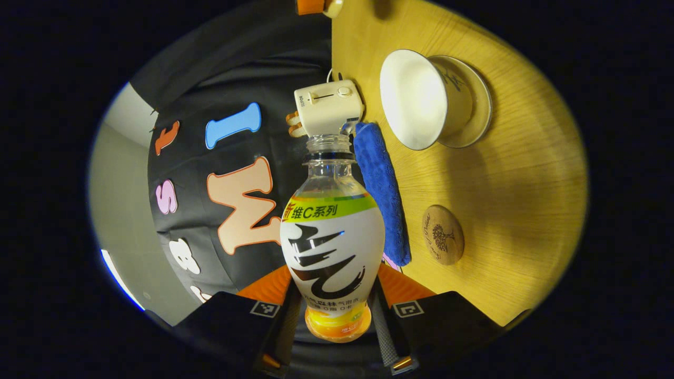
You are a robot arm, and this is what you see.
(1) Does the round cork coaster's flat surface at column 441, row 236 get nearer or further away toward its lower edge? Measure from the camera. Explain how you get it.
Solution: Normal (right, down, forward): x=-0.96, y=0.26, z=-0.07
Result: Further away
